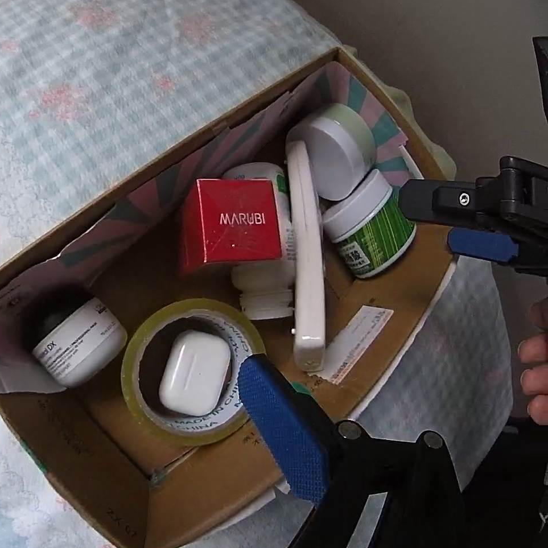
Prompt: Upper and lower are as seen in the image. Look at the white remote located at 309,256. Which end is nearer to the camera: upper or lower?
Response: The lower end

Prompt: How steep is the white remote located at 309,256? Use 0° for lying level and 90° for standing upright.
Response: 10°

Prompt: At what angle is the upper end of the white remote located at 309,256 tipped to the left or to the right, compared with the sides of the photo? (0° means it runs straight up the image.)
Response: 3° to the left

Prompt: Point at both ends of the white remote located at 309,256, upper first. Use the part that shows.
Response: 295,141 and 308,371

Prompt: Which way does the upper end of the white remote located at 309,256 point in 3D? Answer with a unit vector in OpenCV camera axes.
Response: (-0.01, -0.95, 0.31)

